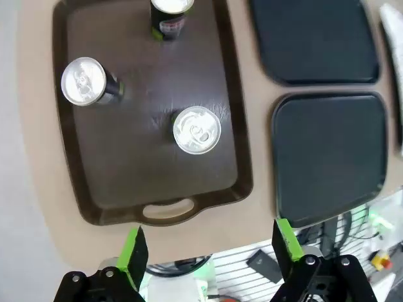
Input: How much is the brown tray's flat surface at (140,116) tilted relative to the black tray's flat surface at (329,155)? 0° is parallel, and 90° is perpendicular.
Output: 0 deg
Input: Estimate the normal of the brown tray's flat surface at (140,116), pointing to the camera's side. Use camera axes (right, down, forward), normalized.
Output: [0.18, 0.15, -0.97]
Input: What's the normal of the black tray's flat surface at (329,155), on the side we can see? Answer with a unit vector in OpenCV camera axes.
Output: [0.18, 0.14, -0.97]
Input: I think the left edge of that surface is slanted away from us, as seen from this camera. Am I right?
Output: no
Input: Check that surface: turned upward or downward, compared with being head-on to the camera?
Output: down
